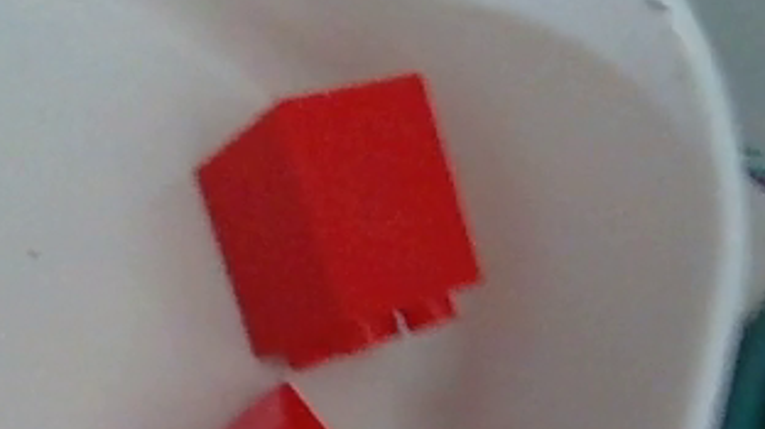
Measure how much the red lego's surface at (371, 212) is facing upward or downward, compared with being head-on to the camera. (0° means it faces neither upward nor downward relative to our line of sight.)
upward by 19 degrees
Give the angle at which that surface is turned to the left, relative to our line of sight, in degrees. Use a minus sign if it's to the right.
-31
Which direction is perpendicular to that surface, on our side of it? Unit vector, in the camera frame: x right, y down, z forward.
x=0.50, y=-0.28, z=-0.82
